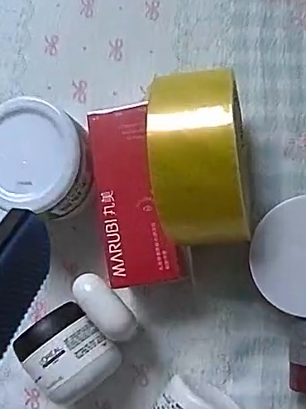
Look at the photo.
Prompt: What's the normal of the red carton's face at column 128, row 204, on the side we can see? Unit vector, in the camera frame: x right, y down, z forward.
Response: x=-0.20, y=-0.08, z=-0.98

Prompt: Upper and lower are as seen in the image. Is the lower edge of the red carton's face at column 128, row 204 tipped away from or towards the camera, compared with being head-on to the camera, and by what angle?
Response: Towards by 5°.

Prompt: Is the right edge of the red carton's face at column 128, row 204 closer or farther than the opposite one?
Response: Closer.

